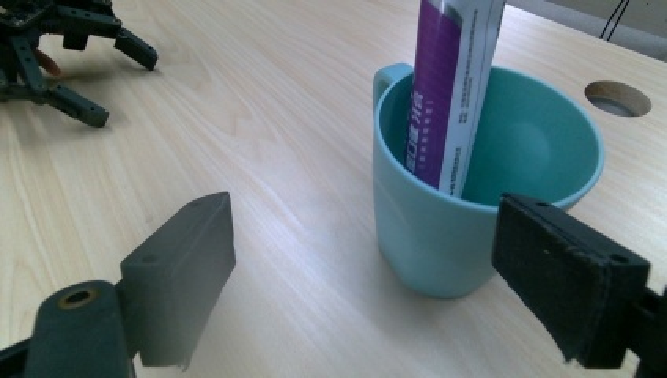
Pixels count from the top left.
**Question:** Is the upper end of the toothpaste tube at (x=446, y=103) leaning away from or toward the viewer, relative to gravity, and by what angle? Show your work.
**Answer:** Ends: upper (x=462, y=0); lower (x=431, y=192)
Axis, lower to upper (right, down, forward): (0.03, -0.91, -0.40)
Up: (-0.04, -0.61, -0.79)
Result: Away from the viewer by 28 degrees.

